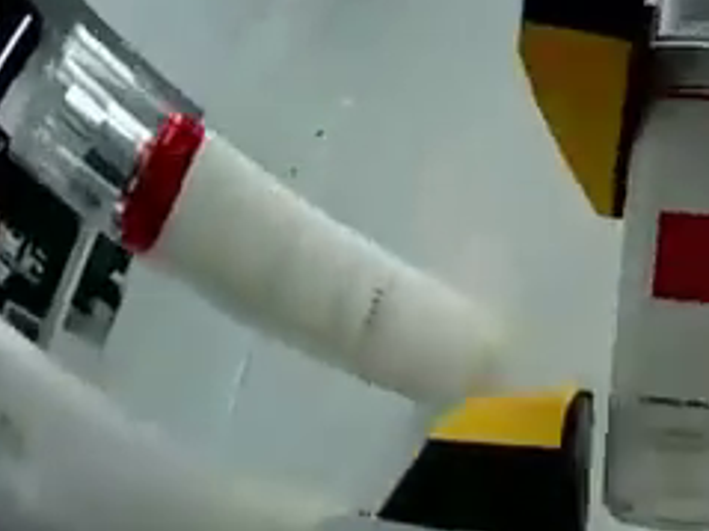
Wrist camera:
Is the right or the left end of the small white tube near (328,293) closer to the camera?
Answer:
left
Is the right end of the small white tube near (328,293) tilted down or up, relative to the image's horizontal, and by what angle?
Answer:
down by 31°
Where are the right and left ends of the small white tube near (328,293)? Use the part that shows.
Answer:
(493,378) and (175,189)
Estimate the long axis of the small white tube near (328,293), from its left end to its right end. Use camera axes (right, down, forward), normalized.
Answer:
x=0.79, y=0.45, z=0.42
